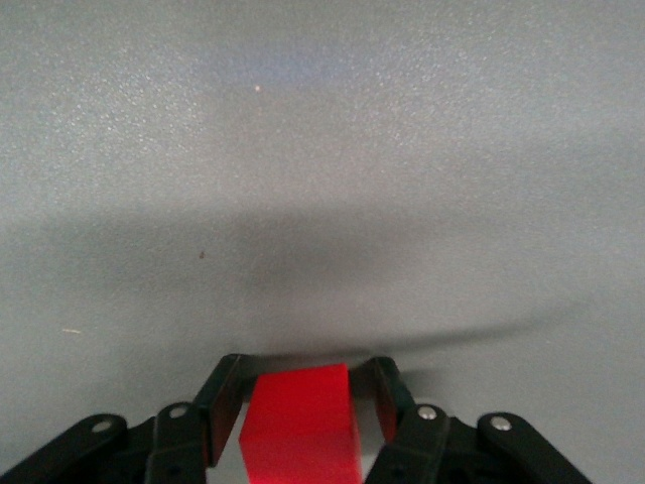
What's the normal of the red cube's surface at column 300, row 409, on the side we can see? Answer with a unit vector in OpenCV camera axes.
(-0.15, -0.96, -0.25)
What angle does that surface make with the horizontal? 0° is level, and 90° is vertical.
87 degrees
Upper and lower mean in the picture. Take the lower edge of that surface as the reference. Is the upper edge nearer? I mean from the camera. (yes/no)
No
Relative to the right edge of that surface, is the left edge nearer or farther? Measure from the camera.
Farther
